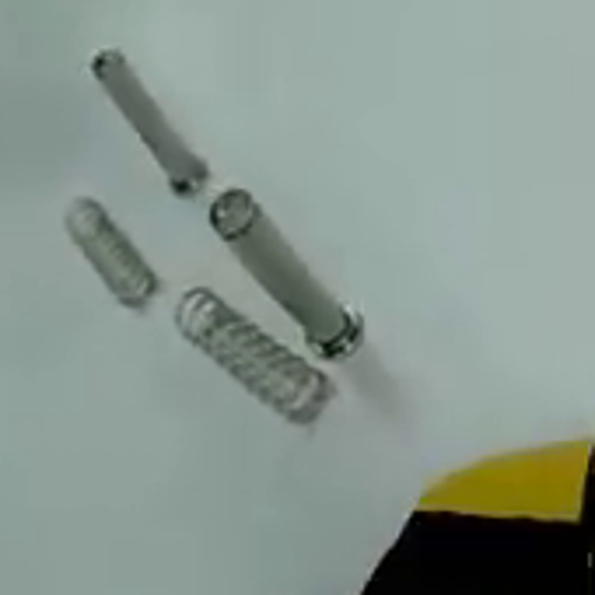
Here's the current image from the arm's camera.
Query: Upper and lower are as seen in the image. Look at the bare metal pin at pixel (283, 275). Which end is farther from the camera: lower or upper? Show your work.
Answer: Ends: upper (219, 195); lower (351, 351)
Axis, lower to upper (right, down, forward): [-0.44, -0.49, -0.76]
Result: Lower.
